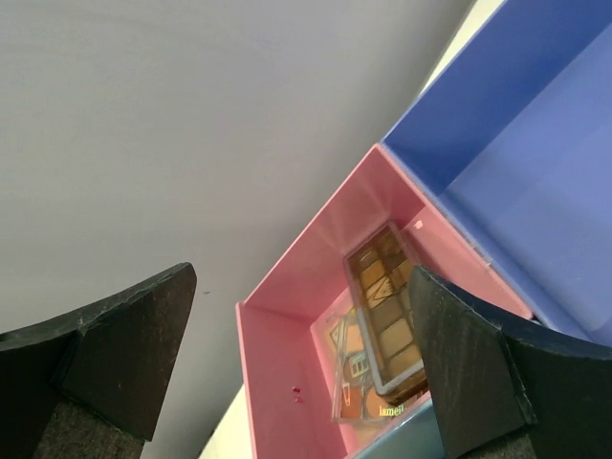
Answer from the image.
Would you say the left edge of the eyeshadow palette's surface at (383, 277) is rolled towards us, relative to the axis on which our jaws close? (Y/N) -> N
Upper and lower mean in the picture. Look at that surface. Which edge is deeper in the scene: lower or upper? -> the upper edge
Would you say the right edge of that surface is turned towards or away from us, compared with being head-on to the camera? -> towards us
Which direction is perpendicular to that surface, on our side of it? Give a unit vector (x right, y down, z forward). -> [-0.71, -0.56, -0.43]
